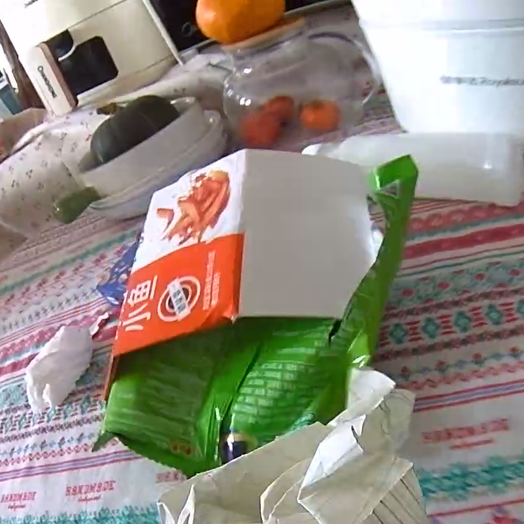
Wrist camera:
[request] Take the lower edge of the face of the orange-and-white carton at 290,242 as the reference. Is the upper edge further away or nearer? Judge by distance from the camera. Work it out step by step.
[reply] Normal (right, down, forward): x=0.02, y=-0.62, z=-0.78
Result: Further away.
